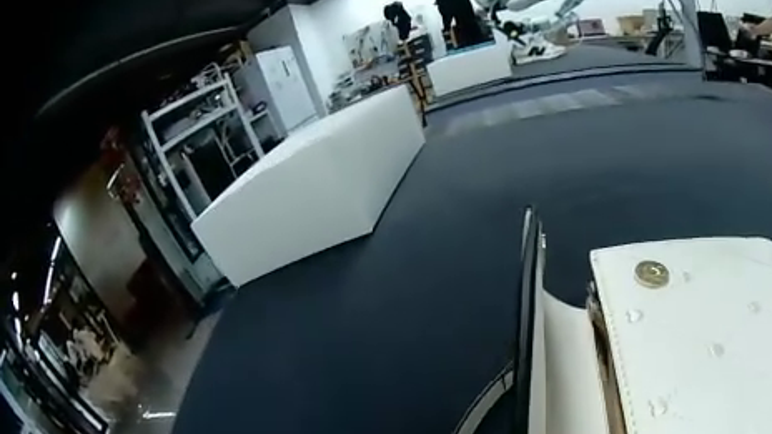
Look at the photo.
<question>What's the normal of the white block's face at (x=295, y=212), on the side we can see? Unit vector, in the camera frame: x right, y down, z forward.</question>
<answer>[-0.24, 0.47, -0.85]</answer>
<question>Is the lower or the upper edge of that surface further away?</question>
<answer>Lower.</answer>
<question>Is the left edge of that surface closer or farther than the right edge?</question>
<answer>Farther.</answer>
